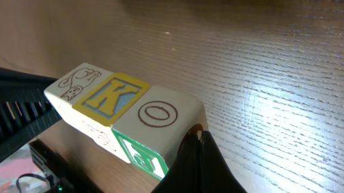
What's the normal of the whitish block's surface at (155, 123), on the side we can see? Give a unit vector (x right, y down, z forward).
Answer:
x=-0.20, y=-0.68, z=-0.70
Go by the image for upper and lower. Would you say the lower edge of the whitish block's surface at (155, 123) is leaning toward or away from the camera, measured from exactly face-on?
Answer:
toward
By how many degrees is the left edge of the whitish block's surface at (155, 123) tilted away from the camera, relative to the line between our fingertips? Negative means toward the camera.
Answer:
8
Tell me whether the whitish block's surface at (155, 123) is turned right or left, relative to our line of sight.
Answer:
left
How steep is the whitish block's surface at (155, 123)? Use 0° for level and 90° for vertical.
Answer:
67 degrees
